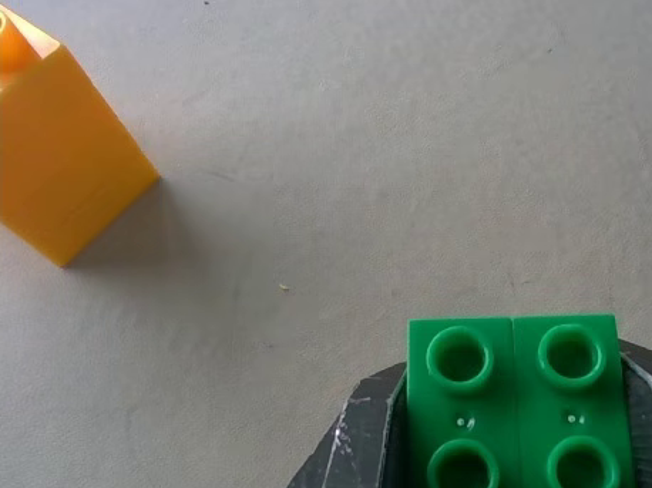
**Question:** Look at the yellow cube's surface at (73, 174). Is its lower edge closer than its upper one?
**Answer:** No.

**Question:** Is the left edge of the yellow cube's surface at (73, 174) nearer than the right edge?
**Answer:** Yes.

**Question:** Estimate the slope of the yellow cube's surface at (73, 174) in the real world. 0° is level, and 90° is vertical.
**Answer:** 87°.

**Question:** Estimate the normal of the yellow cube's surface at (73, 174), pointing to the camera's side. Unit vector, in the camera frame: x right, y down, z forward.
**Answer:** [0.68, 0.50, -0.53]

